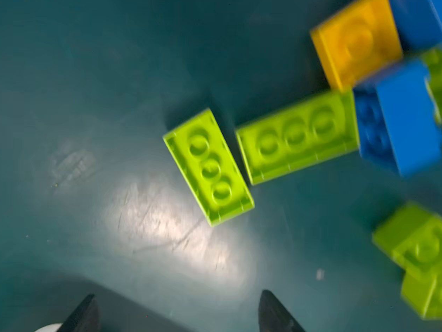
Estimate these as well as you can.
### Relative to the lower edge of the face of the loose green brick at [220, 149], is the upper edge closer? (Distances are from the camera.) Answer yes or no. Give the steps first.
Normal (right, down, forward): x=0.18, y=0.30, z=-0.94
Result: Yes

